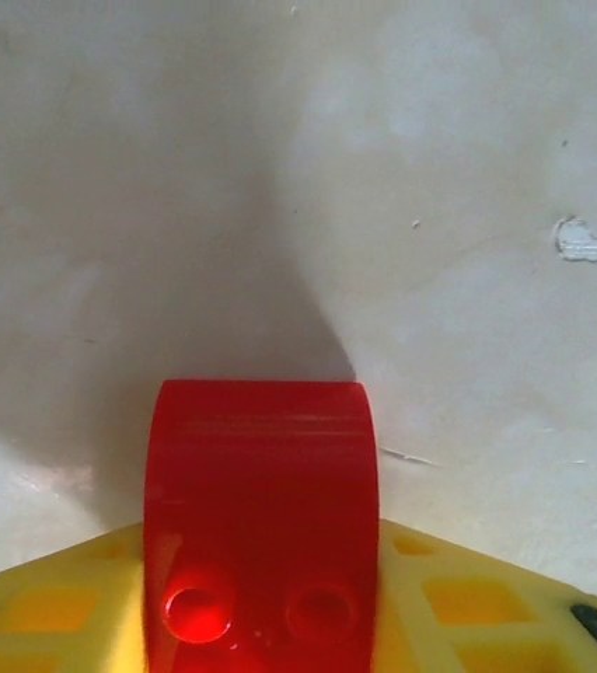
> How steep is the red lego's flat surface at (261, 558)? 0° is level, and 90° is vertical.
13 degrees
